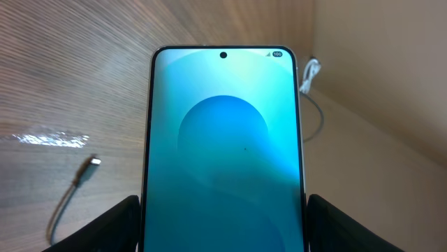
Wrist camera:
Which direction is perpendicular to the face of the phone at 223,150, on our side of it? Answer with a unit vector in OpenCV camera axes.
x=0.02, y=-0.15, z=-0.99
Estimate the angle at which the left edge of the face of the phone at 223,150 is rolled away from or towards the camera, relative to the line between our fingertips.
1° towards
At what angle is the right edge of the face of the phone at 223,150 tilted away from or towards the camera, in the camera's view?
1° away
